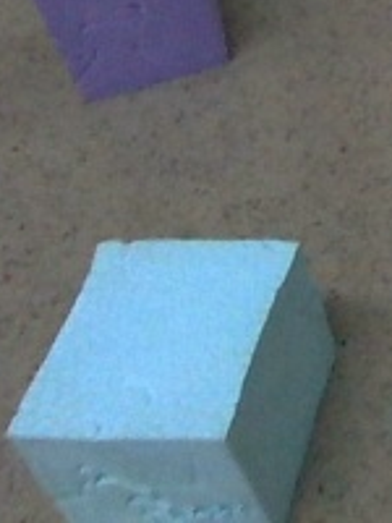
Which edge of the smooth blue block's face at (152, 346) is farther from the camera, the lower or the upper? Upper.
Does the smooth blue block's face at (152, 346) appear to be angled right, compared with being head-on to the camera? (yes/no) No.
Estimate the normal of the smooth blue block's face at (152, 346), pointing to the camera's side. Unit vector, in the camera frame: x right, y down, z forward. (-0.26, -0.61, -0.75)
